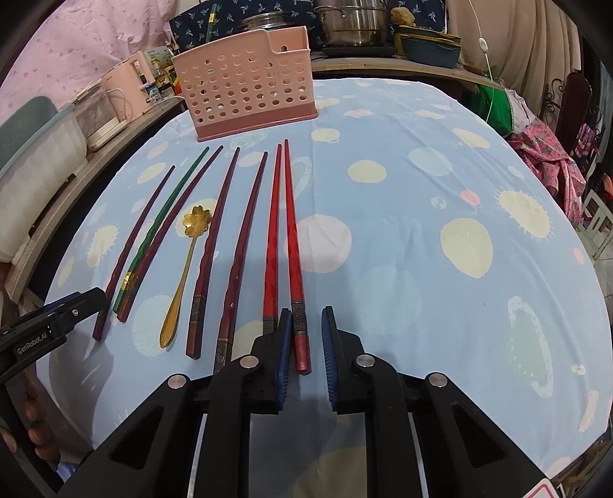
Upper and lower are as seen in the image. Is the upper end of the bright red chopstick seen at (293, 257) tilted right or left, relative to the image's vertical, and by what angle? 5 degrees left
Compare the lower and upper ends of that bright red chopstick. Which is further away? the upper end
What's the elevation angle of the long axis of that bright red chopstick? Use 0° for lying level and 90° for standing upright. 1 degree
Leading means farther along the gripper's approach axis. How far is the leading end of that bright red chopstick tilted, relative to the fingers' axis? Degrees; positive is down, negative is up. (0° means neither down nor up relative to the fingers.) -38
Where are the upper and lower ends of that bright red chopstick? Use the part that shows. (285, 139) and (304, 374)
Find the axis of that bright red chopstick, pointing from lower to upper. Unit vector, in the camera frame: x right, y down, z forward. x=-0.09, y=-0.77, z=0.63
